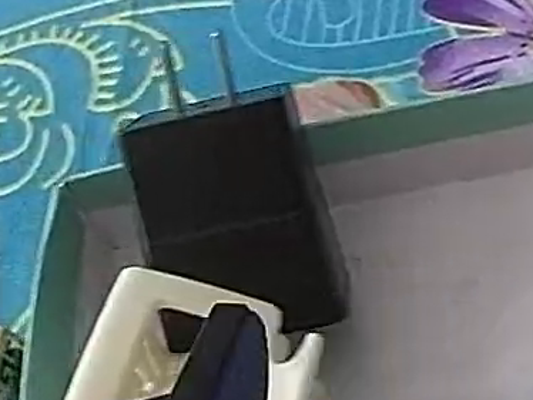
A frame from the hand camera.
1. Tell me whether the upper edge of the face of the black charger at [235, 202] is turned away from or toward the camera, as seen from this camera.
toward the camera
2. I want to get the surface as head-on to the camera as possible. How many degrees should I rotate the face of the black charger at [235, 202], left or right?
turn it 9 degrees right
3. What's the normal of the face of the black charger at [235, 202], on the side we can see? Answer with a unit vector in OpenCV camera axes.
[-0.12, 0.18, -0.98]
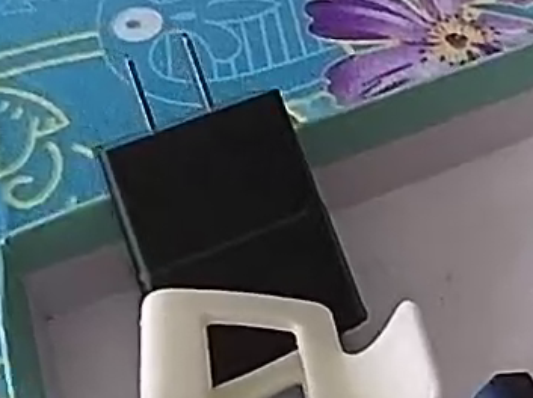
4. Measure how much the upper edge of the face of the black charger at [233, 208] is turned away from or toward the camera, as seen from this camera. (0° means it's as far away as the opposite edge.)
2 degrees toward the camera
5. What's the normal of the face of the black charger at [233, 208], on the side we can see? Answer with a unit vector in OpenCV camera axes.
[0.21, 0.02, -0.98]
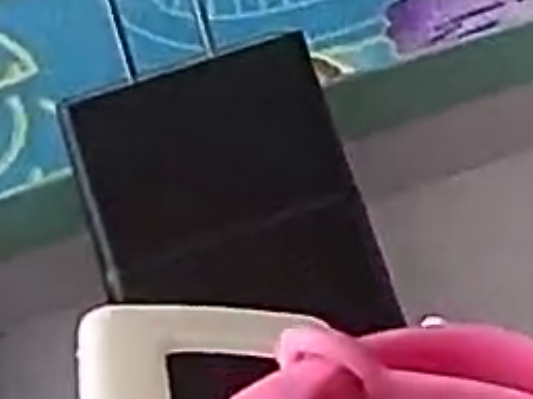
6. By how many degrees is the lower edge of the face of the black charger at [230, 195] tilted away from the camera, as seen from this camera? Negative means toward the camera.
2
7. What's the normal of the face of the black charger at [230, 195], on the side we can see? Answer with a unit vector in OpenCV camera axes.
[0.14, 0.03, -0.99]
